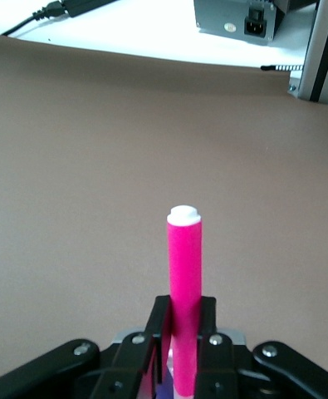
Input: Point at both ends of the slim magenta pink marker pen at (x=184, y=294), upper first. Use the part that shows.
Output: (x=185, y=205) and (x=184, y=398)
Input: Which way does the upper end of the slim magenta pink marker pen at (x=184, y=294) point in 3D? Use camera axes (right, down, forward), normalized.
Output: [-0.01, -0.94, -0.35]
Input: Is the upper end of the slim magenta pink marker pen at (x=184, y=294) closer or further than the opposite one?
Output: Closer
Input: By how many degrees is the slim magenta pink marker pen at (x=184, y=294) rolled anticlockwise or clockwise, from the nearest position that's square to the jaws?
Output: 3° clockwise
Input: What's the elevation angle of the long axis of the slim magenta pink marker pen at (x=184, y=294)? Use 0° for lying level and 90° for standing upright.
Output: 48°
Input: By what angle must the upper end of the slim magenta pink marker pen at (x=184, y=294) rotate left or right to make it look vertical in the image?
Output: Turn it 1° left
